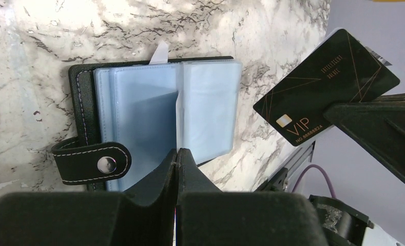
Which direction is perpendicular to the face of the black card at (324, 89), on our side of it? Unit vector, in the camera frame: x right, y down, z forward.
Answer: [-0.34, 0.46, -0.82]
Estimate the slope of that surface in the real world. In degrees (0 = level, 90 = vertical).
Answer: 72 deg
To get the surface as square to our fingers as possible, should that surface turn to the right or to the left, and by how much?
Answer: turn it to the right by 25 deg
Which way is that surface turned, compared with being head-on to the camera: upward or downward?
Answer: downward
